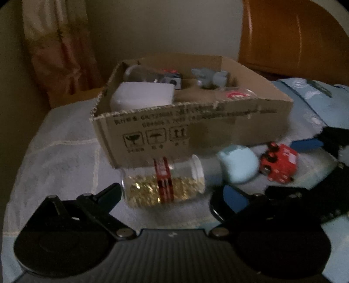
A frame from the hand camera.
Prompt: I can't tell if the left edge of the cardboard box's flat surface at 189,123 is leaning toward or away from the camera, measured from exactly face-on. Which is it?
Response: Toward the camera.

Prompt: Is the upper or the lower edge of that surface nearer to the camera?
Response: The upper edge.

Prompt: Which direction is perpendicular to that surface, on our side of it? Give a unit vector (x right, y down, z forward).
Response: x=0.19, y=0.65, z=-0.73

